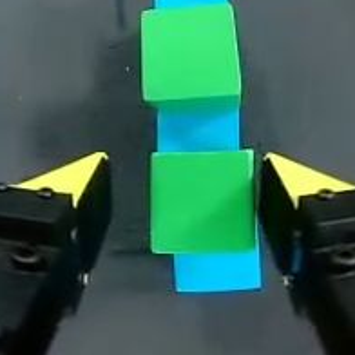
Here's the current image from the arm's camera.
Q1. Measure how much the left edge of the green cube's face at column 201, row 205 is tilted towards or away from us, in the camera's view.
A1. away from us by 4°

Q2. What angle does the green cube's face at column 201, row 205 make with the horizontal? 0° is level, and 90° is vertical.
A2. 1°

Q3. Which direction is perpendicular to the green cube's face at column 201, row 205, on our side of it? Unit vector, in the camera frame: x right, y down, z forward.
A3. x=-0.13, y=0.02, z=-0.99

